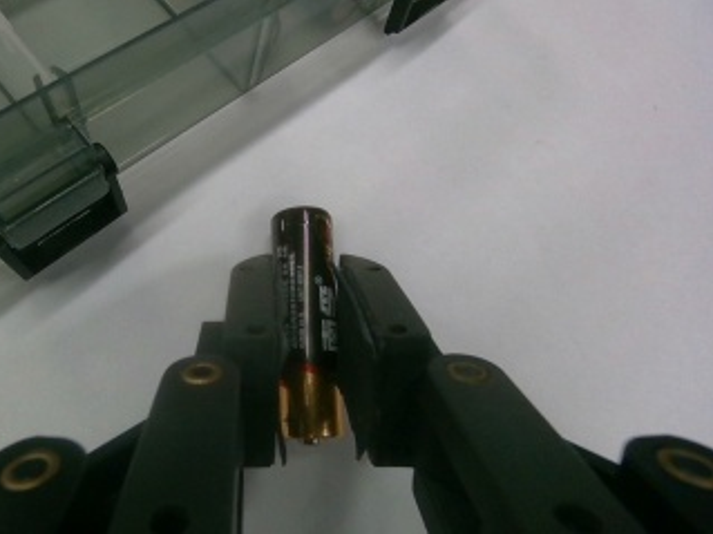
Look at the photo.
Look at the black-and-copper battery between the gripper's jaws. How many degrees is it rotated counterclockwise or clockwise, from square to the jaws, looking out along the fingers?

1° counterclockwise

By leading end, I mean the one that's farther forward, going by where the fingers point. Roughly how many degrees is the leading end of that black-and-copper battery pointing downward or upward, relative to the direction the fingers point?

61° upward

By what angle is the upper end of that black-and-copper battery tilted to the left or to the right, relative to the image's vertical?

2° to the left

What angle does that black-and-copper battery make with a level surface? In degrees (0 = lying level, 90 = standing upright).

4°

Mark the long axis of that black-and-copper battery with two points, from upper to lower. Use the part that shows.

(302, 208) and (312, 443)

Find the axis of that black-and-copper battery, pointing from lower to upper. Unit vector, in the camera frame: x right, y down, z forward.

x=-0.06, y=-0.98, z=0.20

